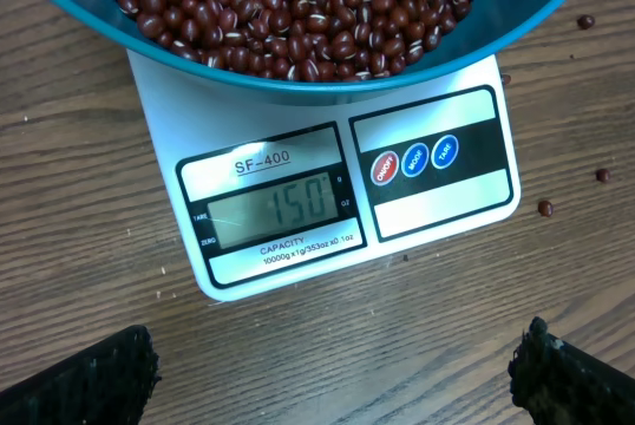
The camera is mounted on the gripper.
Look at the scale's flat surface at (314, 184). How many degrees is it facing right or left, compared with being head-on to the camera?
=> Right by 5 degrees.
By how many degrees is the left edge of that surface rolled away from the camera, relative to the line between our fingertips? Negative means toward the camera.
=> -9
